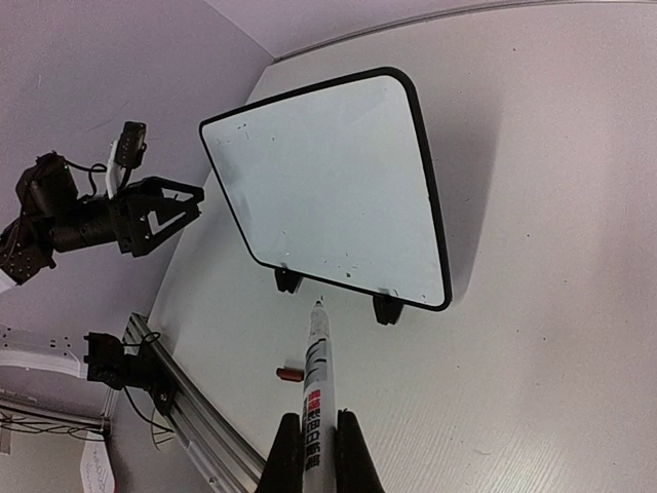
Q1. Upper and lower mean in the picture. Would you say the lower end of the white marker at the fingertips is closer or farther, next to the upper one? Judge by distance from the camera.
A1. Closer

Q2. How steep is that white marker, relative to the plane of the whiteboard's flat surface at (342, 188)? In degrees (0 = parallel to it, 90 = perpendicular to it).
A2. 45°

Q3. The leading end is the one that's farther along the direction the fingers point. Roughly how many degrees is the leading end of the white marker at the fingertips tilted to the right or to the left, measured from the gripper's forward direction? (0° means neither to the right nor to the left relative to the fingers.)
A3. 1° right

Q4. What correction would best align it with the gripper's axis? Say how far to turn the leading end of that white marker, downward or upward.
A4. Turn it 8° up

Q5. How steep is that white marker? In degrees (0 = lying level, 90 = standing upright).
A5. 33°

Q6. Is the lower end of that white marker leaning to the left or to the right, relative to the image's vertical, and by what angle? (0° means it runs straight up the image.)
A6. 1° left

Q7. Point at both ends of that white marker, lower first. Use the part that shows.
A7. (317, 492) and (321, 301)

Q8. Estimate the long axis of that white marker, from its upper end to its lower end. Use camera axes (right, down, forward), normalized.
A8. x=0.01, y=0.31, z=-0.95

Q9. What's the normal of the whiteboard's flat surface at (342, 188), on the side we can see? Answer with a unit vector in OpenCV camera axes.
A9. x=-0.62, y=0.52, z=-0.58

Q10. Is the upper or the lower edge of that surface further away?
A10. Lower

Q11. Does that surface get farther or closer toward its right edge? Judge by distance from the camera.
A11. Closer

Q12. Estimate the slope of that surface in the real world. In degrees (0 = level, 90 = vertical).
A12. 53°

